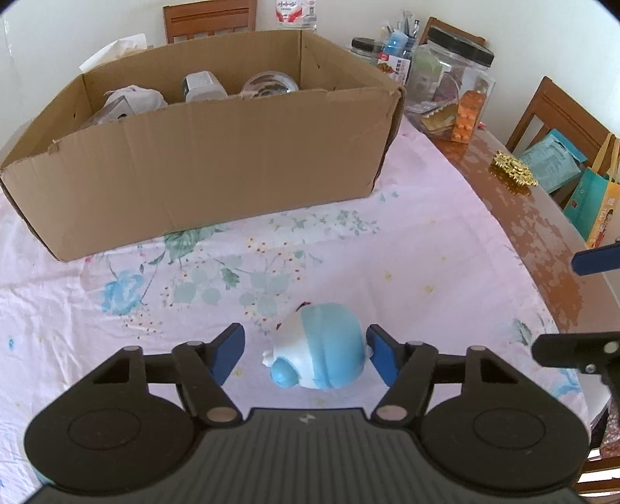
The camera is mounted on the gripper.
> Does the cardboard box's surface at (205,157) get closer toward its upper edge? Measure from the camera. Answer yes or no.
yes
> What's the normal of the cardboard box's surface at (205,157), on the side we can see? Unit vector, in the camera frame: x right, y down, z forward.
[0.30, 0.81, -0.50]
